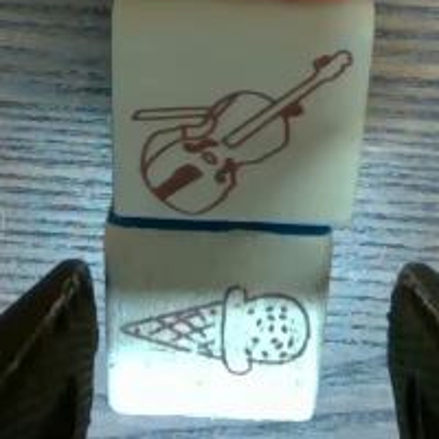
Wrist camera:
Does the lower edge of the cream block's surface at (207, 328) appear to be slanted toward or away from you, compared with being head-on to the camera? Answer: away
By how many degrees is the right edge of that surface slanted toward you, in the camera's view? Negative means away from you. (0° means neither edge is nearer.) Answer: 4
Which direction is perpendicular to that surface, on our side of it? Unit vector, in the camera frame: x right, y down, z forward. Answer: x=-0.04, y=0.49, z=-0.87
